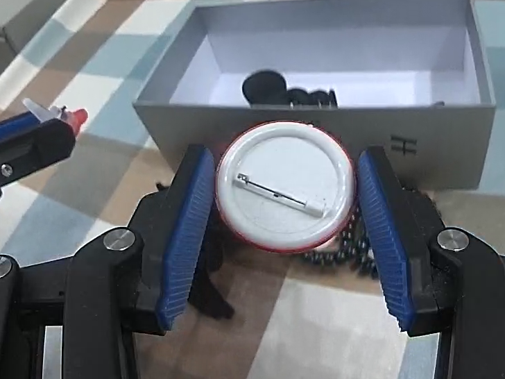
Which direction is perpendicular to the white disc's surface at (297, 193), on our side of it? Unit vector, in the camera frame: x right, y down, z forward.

x=-0.11, y=-0.32, z=-0.94

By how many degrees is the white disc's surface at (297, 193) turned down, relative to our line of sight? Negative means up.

-18

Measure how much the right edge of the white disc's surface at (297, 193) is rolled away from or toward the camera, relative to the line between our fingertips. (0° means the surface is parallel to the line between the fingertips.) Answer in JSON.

{"direction": "toward", "degrees": 2}

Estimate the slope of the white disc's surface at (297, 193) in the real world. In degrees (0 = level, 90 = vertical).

18°

